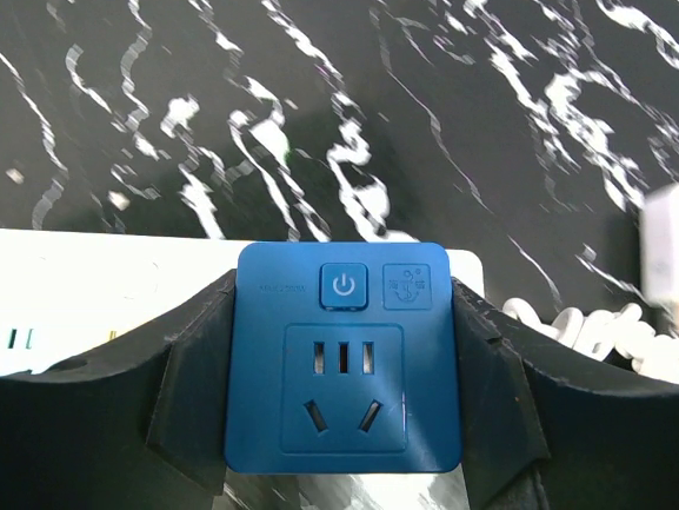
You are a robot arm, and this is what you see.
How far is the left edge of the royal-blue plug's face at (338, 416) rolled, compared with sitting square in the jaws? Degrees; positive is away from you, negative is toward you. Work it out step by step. Normal (right, down, forward): [0.01, -0.31, -0.95]
Line between the fingertips: [1.00, 0.01, -0.02]
Result: -1
